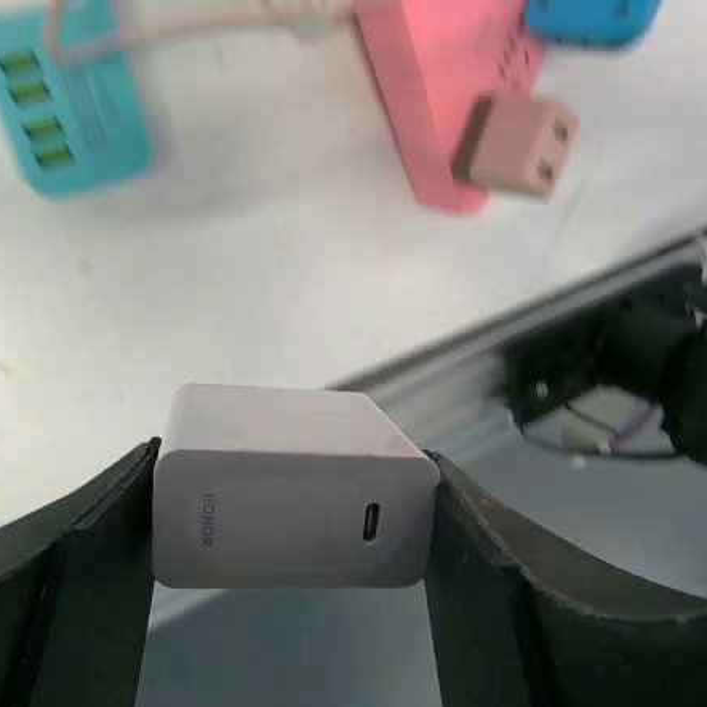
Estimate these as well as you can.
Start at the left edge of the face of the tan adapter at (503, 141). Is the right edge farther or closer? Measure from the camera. Closer
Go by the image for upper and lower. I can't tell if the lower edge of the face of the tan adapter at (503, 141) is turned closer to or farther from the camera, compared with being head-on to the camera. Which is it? Closer to the camera
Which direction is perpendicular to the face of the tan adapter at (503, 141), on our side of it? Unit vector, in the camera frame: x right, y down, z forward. [-0.68, -0.13, -0.72]
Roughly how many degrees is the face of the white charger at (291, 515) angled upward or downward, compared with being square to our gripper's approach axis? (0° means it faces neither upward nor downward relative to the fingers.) 41° upward
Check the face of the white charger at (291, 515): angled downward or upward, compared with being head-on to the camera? Downward
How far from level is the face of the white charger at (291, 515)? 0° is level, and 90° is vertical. 23°
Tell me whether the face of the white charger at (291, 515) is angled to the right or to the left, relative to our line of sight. To the right
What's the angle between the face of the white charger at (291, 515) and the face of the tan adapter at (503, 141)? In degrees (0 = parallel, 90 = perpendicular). 58°
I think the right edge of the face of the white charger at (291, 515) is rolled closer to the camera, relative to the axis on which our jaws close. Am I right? No
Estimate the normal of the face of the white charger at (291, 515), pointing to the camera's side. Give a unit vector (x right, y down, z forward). [0.22, 0.11, -0.97]
